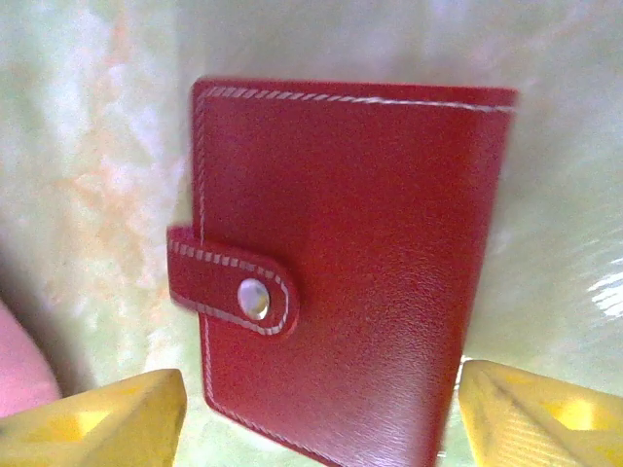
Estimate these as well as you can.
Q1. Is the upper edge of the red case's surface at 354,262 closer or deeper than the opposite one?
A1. closer

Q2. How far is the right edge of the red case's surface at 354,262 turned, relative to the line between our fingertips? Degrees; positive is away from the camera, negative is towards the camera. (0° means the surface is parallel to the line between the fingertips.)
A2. -23

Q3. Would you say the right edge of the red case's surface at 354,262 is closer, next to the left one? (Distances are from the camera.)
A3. yes

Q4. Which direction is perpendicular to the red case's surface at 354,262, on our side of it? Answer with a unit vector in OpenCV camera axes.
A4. (-0.40, 0.27, -0.88)

